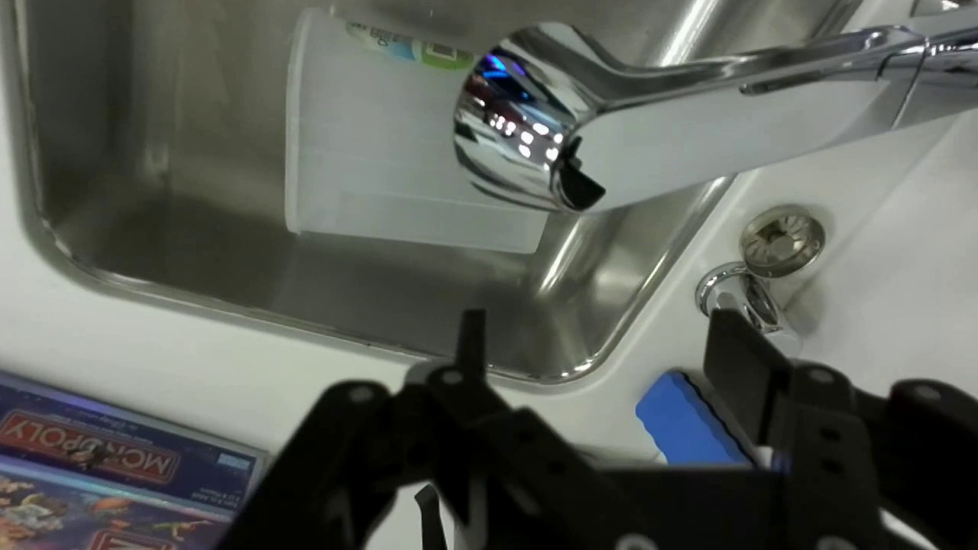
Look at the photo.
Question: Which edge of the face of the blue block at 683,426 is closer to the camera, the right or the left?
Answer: The right edge

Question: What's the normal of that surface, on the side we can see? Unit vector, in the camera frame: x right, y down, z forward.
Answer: (-0.90, -0.12, -0.42)

